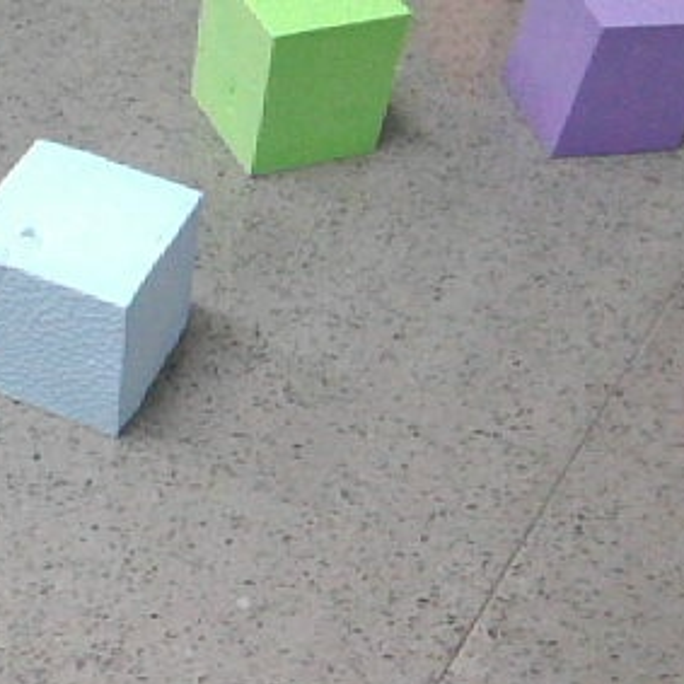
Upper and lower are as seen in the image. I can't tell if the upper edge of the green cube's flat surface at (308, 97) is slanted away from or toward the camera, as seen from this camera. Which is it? toward
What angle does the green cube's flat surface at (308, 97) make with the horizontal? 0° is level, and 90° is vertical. 90 deg
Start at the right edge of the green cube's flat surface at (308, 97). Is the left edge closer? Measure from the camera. yes
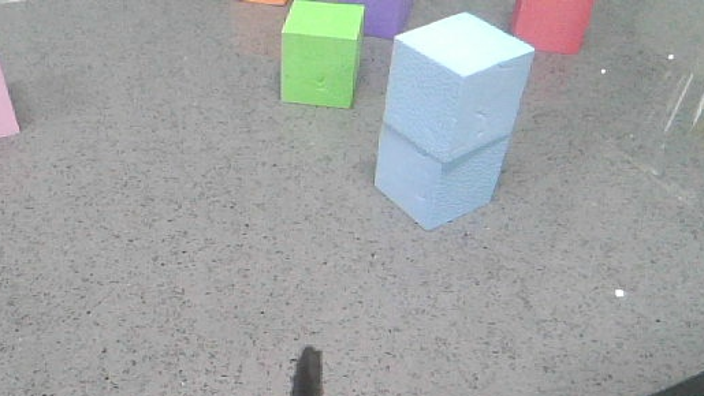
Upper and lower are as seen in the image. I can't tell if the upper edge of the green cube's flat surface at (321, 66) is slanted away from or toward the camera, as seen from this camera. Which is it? toward
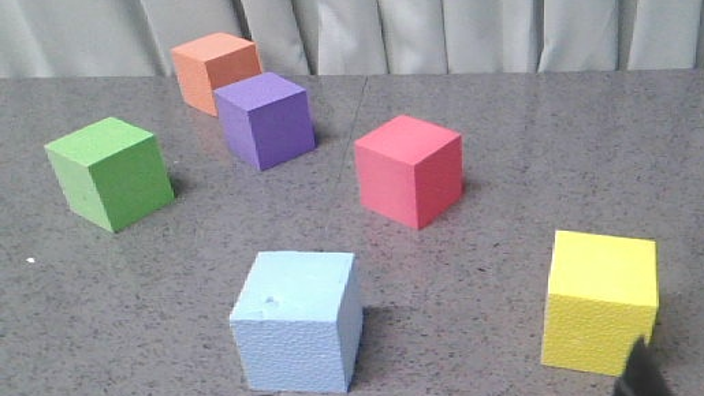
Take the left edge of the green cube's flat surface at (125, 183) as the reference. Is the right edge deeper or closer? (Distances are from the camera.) deeper
